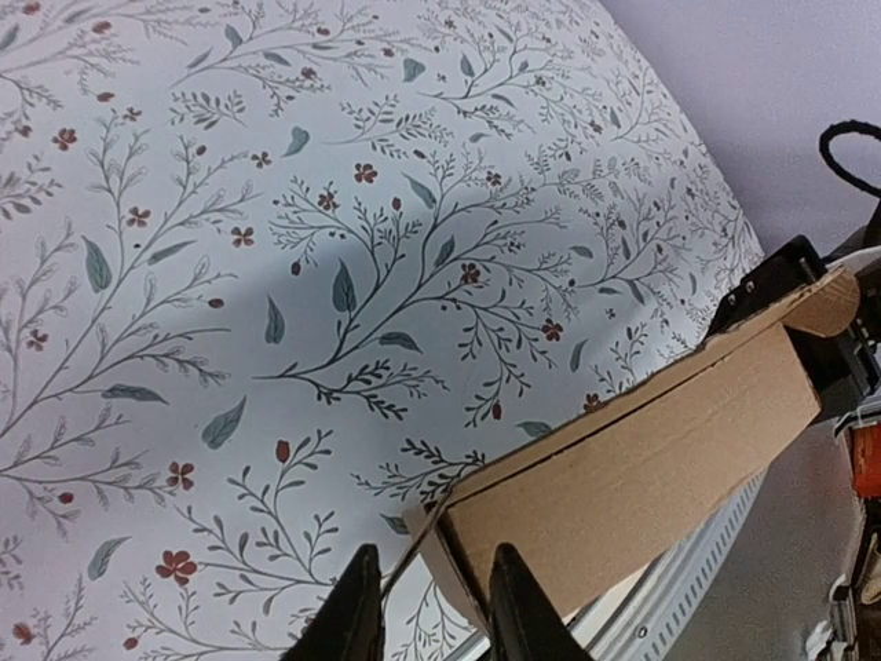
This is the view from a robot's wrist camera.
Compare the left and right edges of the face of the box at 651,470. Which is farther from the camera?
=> Right
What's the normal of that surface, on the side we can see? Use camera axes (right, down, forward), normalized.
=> (0.18, -0.36, -0.92)
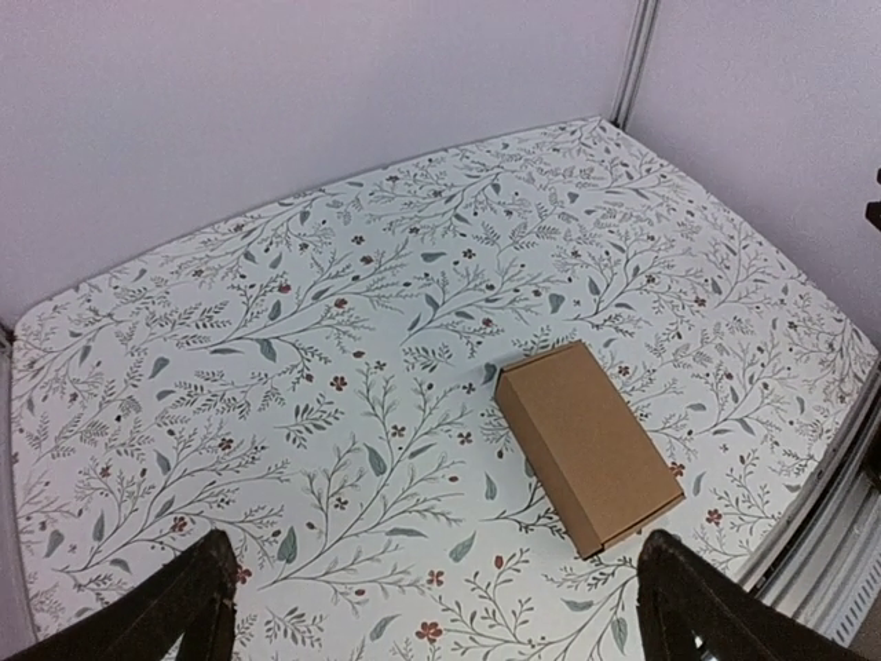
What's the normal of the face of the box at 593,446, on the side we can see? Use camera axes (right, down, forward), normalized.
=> (0.02, -0.61, -0.79)
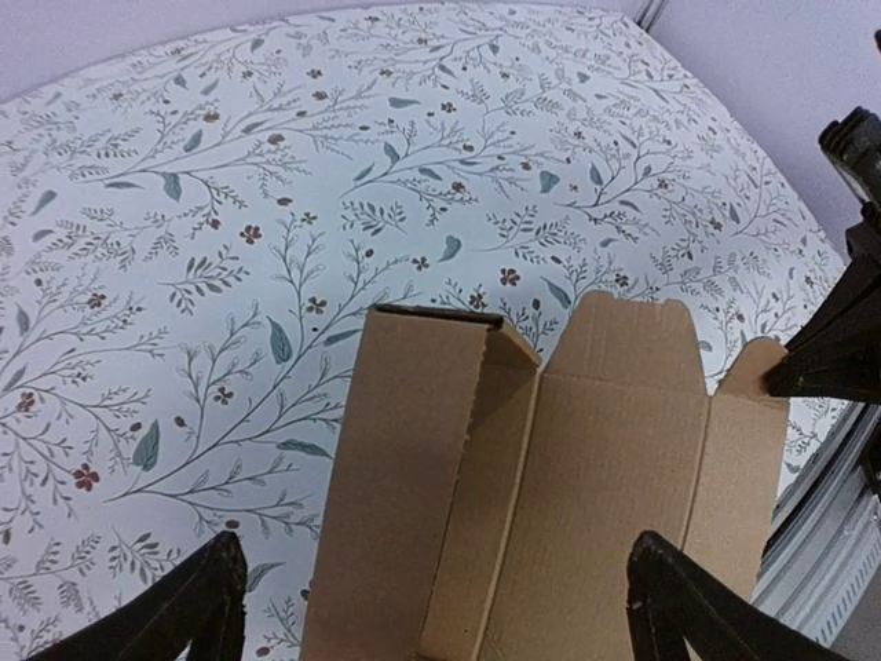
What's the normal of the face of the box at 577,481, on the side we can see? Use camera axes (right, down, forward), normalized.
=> (-0.23, -0.25, -0.94)
